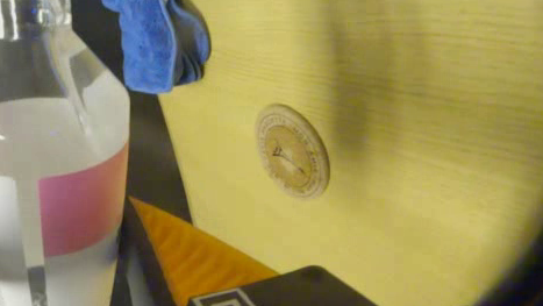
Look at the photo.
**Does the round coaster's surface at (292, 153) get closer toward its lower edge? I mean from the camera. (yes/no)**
no

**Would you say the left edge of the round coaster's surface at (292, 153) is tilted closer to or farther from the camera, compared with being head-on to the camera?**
farther

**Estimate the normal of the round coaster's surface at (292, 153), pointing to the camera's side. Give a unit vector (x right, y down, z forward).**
(-0.75, 0.46, -0.47)

